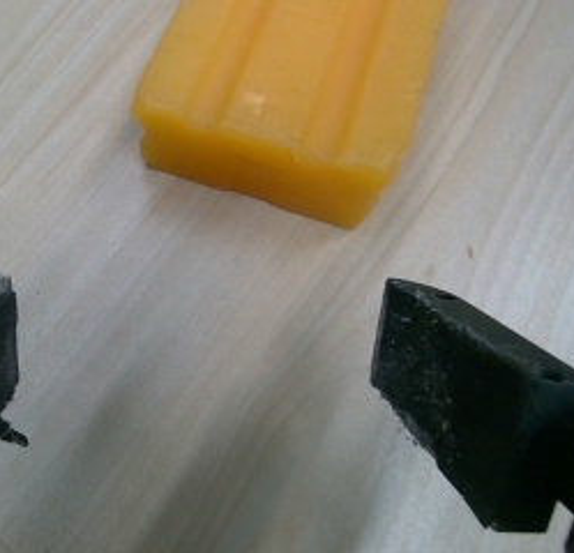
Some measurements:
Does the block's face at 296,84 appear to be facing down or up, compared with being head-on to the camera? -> Up
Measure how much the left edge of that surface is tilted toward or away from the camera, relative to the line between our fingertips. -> 4 degrees away
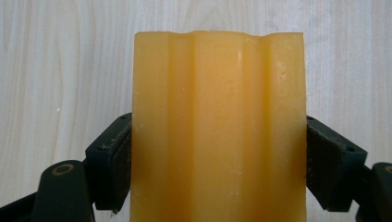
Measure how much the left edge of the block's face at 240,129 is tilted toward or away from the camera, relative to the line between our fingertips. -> 4 degrees toward
